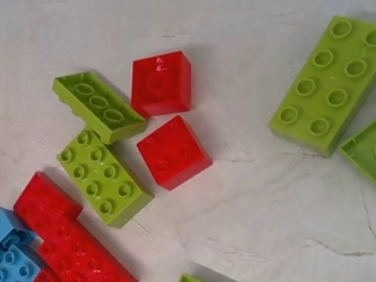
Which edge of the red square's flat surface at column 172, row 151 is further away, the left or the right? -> the left edge
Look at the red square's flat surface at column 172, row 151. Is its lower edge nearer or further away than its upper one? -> nearer
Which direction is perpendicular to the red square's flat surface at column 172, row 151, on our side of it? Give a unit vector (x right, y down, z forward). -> [-0.30, -0.26, -0.92]
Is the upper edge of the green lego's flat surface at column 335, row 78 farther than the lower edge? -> yes
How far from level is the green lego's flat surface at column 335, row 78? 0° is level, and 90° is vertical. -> 2 deg
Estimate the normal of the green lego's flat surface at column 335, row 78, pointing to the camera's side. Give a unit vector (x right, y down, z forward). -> [-0.33, -0.30, -0.90]
